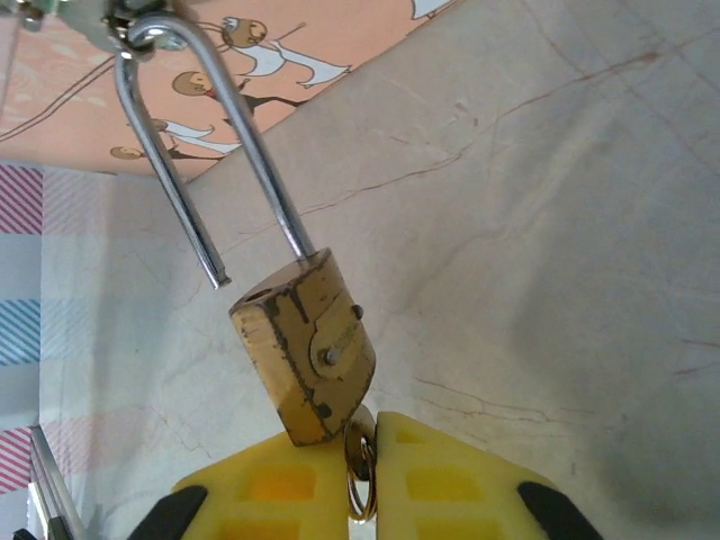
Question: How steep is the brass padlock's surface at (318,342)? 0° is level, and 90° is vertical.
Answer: 80°.

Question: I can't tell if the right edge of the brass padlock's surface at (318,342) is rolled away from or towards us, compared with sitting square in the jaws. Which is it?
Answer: Away.

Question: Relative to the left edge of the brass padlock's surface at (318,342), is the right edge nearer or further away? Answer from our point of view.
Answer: Further away.

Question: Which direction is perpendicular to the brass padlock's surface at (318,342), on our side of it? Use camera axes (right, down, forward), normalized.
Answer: x=0.80, y=-0.18, z=-0.58

